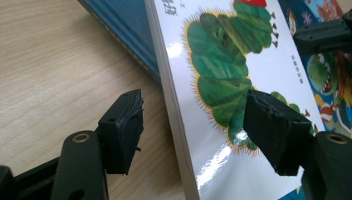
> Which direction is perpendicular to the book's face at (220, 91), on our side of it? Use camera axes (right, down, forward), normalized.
(0.42, -0.24, -0.87)
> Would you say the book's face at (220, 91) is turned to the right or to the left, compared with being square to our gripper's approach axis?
To the right
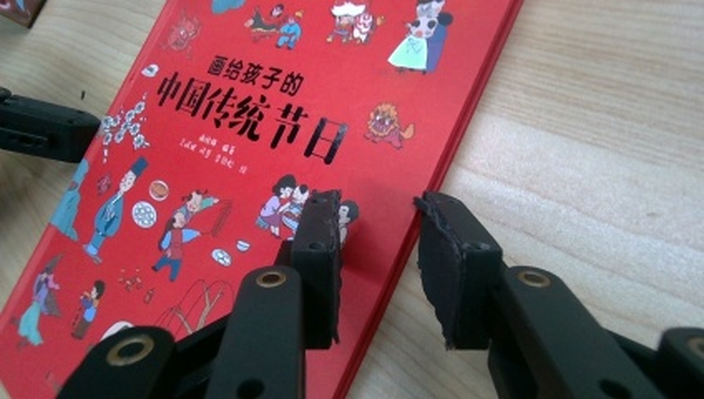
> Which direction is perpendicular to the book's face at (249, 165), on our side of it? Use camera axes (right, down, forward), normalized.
(-0.39, -0.26, -0.89)
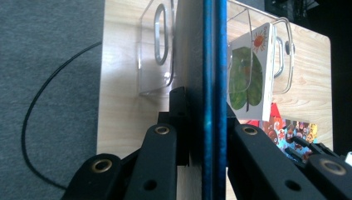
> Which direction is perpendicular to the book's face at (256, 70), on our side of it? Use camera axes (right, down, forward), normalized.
(-0.91, -0.06, -0.40)
